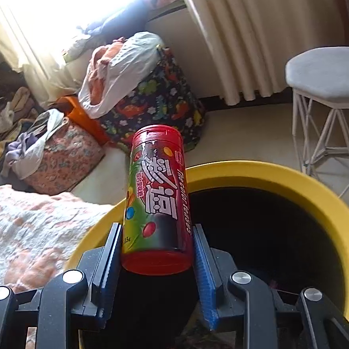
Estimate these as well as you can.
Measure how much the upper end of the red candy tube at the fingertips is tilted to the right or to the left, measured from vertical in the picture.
1° left
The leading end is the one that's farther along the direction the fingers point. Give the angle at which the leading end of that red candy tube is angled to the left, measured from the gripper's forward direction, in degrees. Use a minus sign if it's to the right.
1
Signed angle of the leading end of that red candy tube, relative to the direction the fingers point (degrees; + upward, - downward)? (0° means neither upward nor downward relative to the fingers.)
32
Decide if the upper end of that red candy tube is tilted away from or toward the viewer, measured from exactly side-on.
away
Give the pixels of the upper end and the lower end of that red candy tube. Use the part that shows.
156,124 and 158,275
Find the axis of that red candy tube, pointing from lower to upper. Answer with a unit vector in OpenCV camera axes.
[-0.06, -0.74, 0.67]
